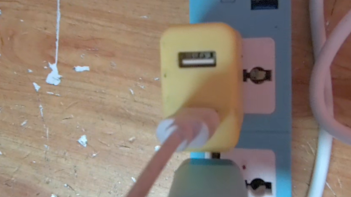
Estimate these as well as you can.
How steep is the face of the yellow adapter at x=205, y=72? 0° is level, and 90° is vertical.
7°.
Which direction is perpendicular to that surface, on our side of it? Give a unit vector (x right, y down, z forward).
(-0.15, 0.15, -0.98)
